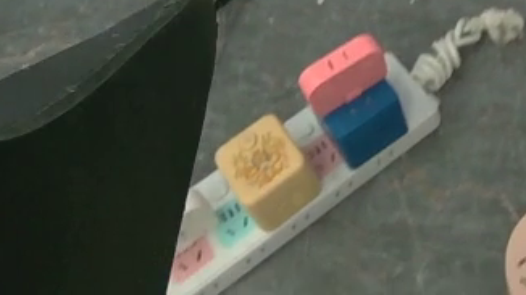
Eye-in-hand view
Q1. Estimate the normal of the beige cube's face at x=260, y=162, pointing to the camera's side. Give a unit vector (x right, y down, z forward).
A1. x=-0.31, y=-0.39, z=-0.87

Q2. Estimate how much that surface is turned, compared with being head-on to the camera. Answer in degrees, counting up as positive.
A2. 23

